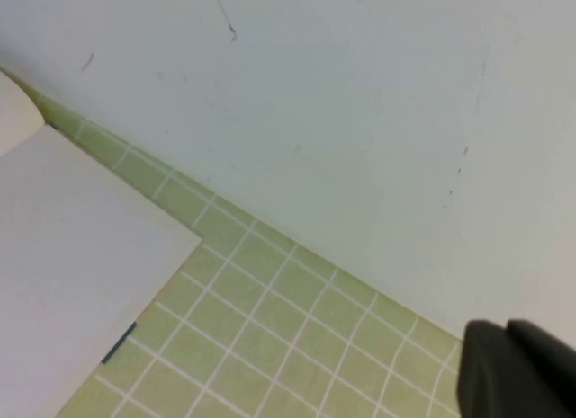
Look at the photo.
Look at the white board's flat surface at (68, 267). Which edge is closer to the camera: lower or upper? lower
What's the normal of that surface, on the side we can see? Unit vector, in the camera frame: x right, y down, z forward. x=0.39, y=-0.52, z=-0.76
